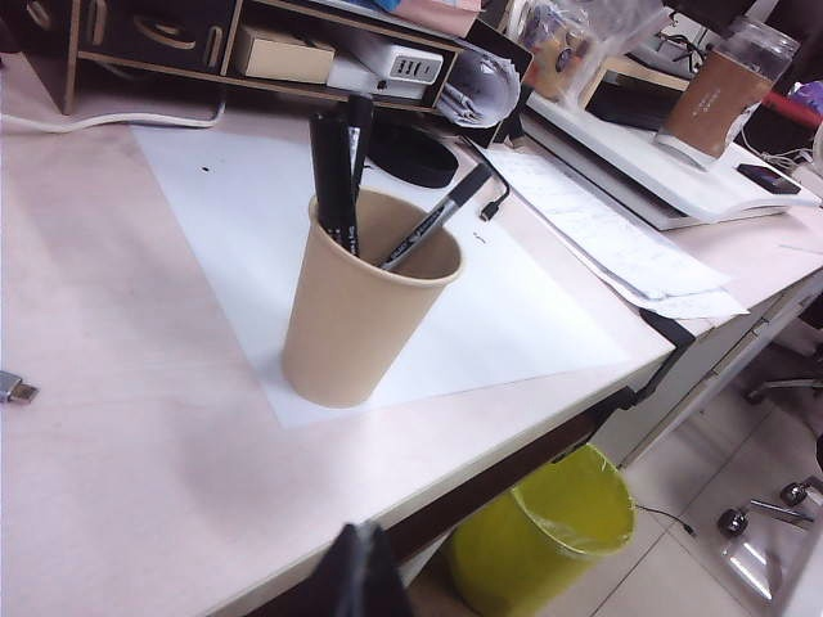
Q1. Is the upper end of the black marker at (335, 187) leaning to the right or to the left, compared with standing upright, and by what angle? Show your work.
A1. Ends: upper (328, 114); lower (342, 256)
Axis, lower to upper (right, down, forward): (-0.02, -0.84, -0.55)
Up: (0.38, -0.74, -0.55)
Result: to the left by 24°

